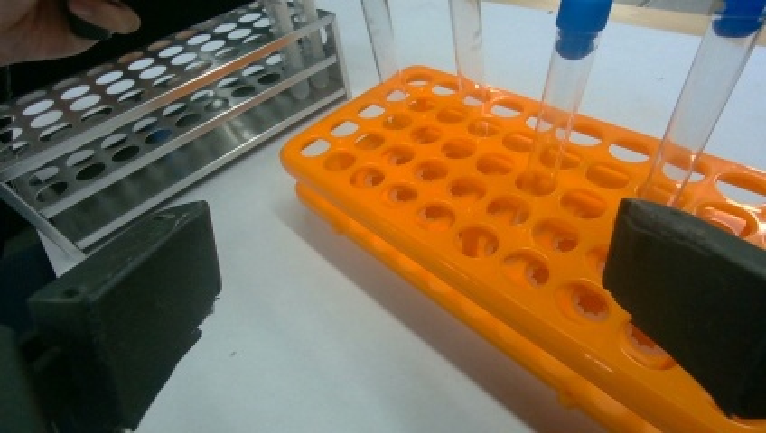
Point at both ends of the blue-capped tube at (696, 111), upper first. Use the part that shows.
(745, 0) and (659, 202)
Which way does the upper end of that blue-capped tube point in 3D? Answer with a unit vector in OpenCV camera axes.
(-0.10, -0.78, -0.62)
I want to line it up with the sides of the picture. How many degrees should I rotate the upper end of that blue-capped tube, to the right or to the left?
turn it 23 degrees left
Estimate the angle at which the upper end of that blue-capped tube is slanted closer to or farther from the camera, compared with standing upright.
7 degrees farther
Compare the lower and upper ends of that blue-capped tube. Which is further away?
lower
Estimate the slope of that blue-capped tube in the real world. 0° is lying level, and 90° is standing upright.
82 degrees
